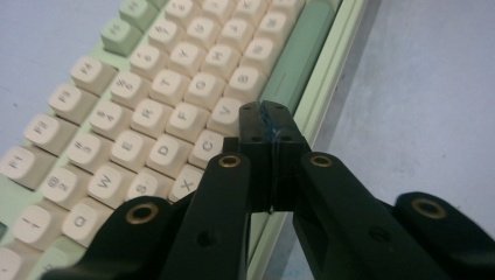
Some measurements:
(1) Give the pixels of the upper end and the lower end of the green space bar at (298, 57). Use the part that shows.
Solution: (326, 1) and (274, 106)
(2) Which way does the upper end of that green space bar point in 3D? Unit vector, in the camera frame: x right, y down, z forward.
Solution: x=0.43, y=-0.85, z=0.30
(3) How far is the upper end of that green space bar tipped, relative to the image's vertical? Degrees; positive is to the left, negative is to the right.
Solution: -26
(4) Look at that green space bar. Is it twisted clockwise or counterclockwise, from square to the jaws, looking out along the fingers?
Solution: Clockwise
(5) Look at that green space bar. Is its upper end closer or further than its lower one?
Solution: Further
